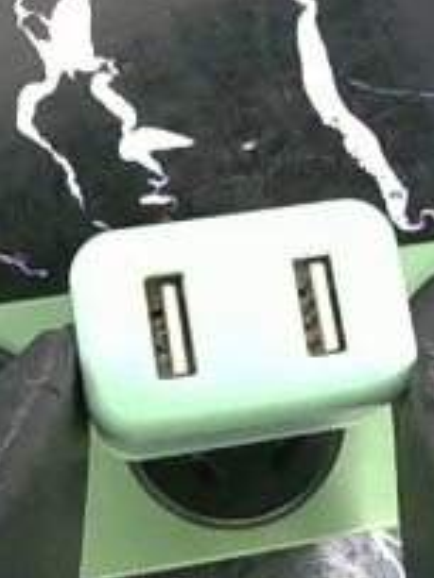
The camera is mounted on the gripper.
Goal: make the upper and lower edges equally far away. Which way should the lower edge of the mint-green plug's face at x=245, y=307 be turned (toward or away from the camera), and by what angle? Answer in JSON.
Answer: {"turn": "away", "degrees": 17}
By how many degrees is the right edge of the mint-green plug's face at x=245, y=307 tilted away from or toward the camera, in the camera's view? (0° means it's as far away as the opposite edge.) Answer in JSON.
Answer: {"direction": "away", "degrees": 3}
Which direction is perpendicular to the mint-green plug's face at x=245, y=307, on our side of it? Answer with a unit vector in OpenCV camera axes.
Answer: [0.03, -0.31, -0.95]
